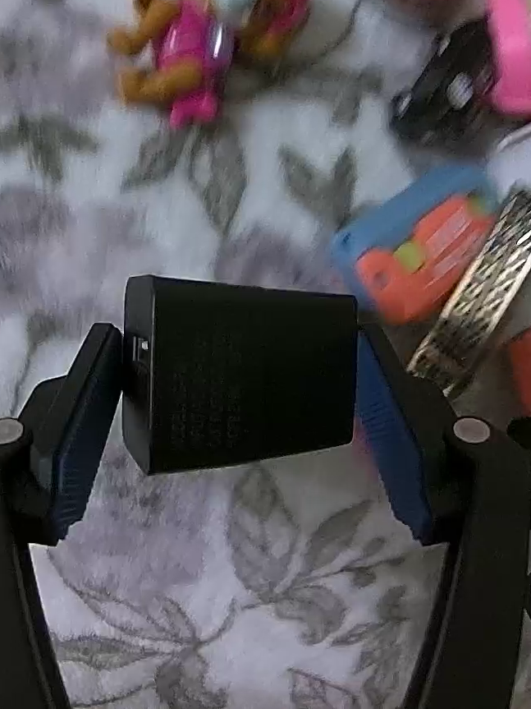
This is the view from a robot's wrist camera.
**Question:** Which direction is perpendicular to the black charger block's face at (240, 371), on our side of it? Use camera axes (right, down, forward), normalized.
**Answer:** x=0.38, y=0.12, z=-0.92

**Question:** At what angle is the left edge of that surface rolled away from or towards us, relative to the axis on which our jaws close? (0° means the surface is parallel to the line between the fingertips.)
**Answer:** 18° towards

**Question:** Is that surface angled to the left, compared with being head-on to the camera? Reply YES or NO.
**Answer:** NO

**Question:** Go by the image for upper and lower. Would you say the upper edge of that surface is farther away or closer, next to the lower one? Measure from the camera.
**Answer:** Closer

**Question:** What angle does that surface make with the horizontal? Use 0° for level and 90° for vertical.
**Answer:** 8°

